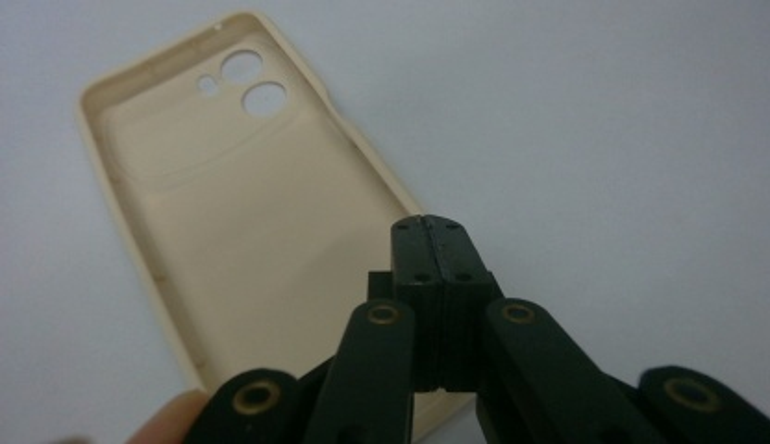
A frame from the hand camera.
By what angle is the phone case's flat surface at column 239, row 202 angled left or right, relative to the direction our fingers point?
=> left by 1 deg
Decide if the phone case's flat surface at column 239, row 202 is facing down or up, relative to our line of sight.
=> up
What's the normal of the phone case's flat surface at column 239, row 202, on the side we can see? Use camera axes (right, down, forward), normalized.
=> [-0.03, -0.43, -0.90]
